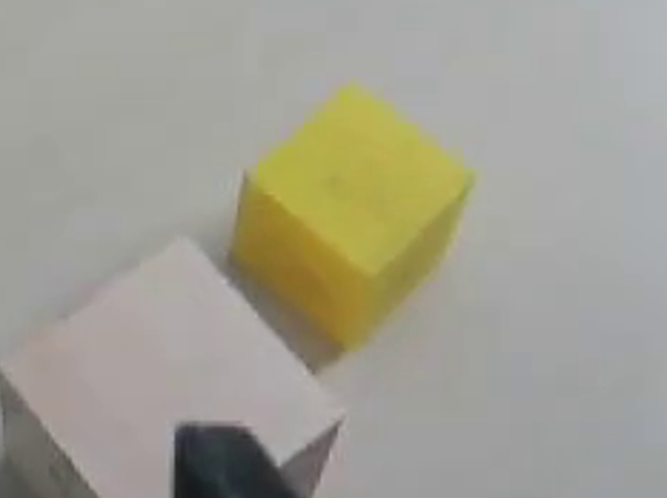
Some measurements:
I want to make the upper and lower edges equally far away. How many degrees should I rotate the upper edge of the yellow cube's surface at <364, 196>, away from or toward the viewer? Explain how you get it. Normal (right, down, forward): x=0.14, y=-0.47, z=-0.87
Result: turn it 30° toward the viewer
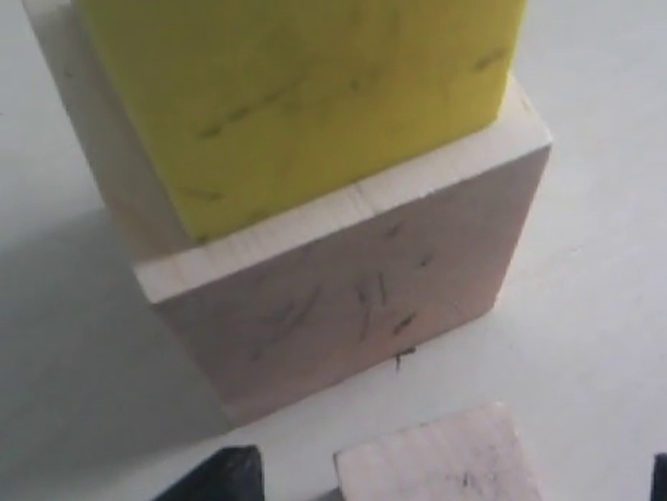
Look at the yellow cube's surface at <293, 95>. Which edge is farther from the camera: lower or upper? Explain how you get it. Normal (right, down, forward): x=0.42, y=0.78, z=-0.47
Result: the lower edge
